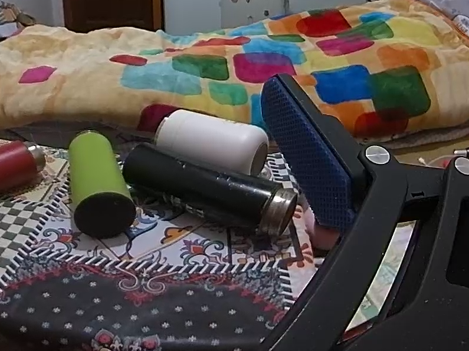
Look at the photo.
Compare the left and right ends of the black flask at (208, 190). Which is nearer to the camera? Right.
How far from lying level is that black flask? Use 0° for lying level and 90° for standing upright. 1 degree.
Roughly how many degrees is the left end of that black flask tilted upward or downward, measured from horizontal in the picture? 19 degrees up.
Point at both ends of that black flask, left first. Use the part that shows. (125, 158) and (293, 215)
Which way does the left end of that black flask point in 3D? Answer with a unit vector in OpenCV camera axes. x=-0.89, y=-0.30, z=0.35
